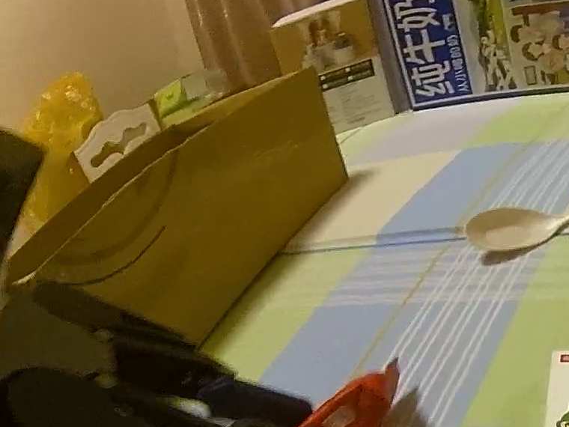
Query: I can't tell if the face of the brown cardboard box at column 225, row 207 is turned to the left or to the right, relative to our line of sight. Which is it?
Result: right
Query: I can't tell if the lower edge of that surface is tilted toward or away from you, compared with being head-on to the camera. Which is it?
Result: toward
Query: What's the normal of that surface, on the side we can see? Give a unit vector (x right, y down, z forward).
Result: [0.76, -0.12, -0.63]
